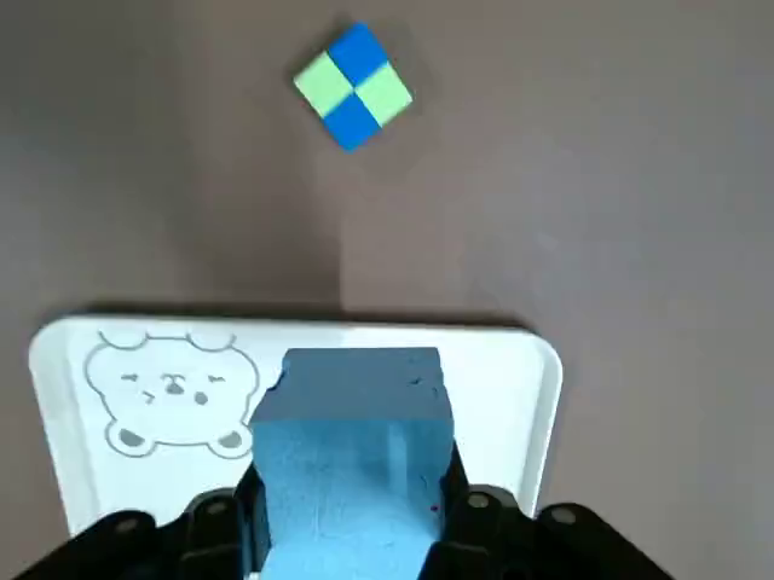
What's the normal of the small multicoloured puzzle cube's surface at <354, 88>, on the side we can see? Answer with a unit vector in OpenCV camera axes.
[-0.01, 0.34, -0.94]

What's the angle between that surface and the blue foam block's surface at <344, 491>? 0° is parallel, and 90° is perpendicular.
13°

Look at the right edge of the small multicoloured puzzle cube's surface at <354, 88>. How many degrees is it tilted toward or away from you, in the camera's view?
toward by 4°

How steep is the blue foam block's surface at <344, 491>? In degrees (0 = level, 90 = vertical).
14°

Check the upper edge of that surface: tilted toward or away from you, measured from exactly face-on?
toward

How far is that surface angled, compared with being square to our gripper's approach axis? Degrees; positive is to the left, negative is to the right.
0

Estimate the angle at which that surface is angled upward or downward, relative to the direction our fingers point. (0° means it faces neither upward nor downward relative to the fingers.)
0°

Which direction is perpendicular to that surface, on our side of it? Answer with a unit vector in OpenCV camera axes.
[-0.01, 0.11, -0.99]

